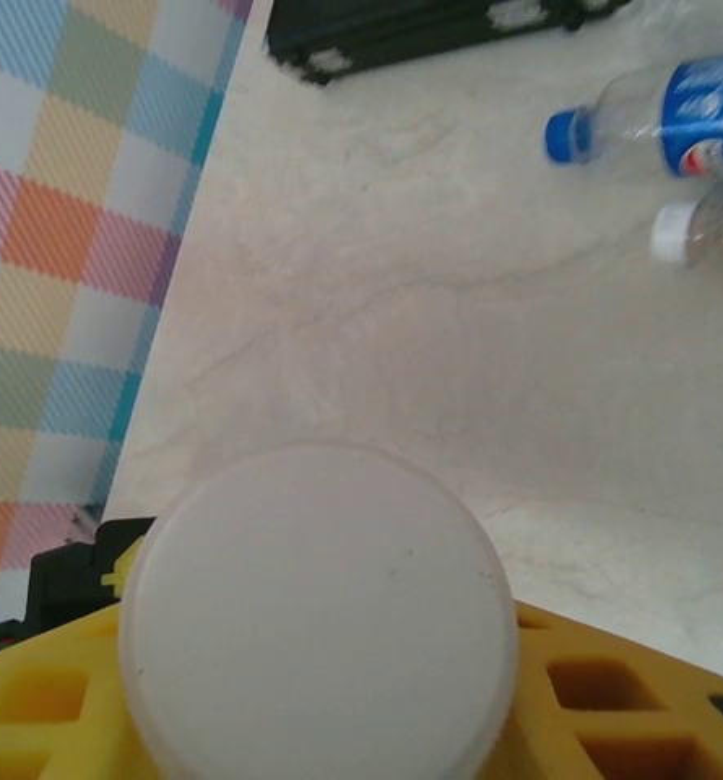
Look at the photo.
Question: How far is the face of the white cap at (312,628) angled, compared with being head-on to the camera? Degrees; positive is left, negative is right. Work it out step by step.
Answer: Normal (right, down, forward): x=0.07, y=-0.60, z=-0.80
Result: -1

